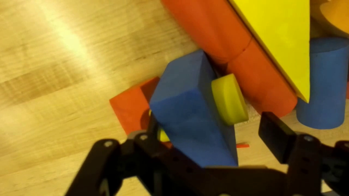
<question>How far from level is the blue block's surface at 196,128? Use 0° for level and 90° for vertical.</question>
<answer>10°.</answer>
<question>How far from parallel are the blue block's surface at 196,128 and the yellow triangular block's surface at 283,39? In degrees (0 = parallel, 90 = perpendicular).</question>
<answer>8°.</answer>
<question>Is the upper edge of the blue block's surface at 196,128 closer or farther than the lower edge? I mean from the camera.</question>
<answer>Closer.</answer>
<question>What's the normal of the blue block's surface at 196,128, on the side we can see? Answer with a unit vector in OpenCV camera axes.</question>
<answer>x=-0.16, y=0.50, z=-0.85</answer>
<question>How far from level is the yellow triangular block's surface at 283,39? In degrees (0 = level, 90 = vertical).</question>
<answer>3°.</answer>
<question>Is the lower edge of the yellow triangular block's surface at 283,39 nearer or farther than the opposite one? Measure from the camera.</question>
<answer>Farther.</answer>
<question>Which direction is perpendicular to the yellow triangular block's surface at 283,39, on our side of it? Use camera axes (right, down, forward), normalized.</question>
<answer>x=-0.05, y=0.44, z=-0.90</answer>
